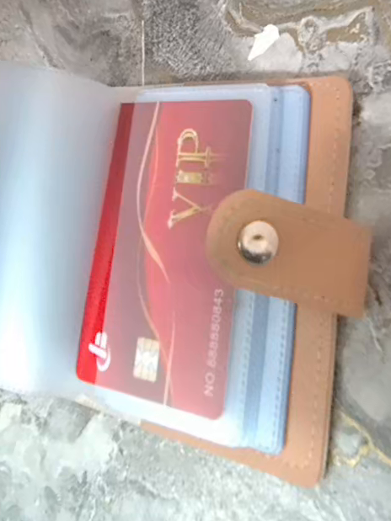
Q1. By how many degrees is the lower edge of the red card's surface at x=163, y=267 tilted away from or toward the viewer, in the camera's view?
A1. 3 degrees toward the viewer

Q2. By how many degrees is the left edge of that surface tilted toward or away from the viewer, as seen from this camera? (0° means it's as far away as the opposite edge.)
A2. 32 degrees away from the viewer

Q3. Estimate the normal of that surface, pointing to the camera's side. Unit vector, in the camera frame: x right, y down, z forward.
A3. [-0.48, -0.05, -0.88]

